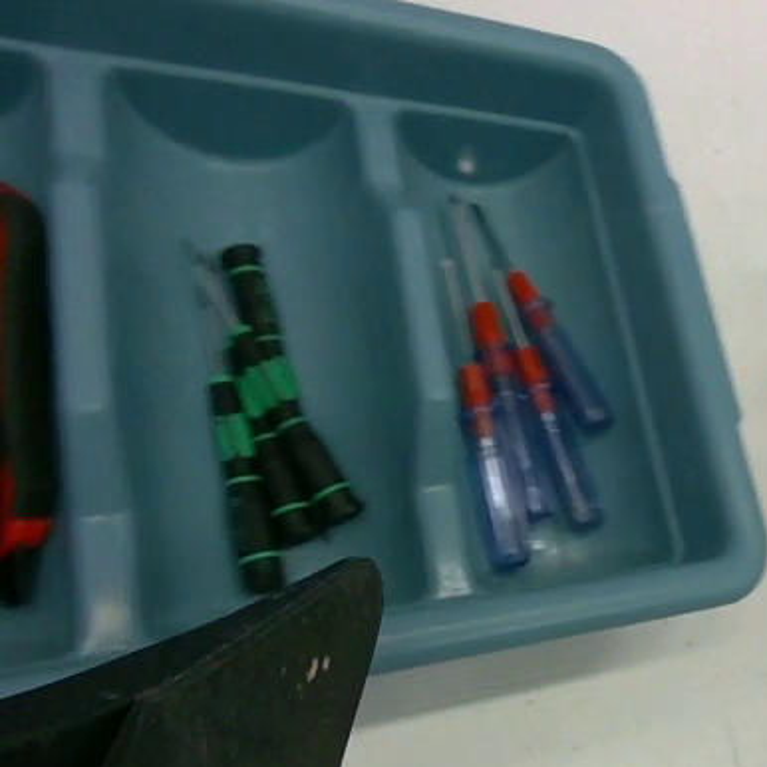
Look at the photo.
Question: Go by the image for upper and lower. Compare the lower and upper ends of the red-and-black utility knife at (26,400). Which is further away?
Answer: the upper end

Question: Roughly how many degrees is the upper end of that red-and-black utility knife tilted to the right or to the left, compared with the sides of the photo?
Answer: 0 degrees

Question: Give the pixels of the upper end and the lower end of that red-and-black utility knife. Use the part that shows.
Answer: (25,188) and (26,604)

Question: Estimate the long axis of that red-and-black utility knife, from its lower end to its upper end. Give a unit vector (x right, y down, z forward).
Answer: [0.00, -0.99, 0.17]

